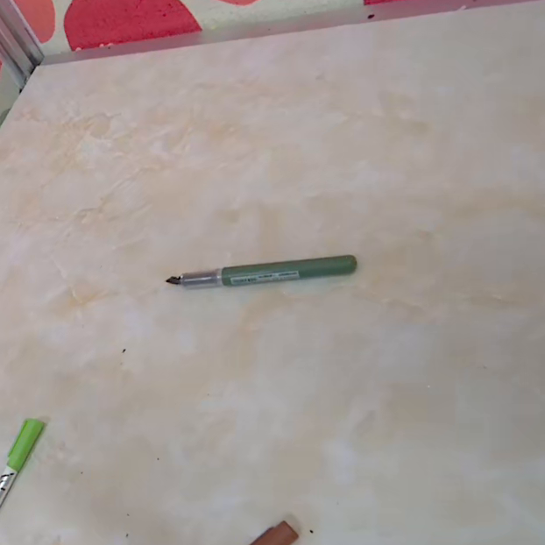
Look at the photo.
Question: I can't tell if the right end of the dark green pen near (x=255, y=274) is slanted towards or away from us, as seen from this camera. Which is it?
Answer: Towards us.

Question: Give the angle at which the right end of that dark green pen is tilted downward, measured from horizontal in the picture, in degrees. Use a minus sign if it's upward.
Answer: -6

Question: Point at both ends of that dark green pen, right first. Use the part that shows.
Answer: (x=357, y=264) and (x=165, y=283)

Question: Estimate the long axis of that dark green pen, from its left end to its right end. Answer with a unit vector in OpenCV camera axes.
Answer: [0.94, -0.05, -0.33]

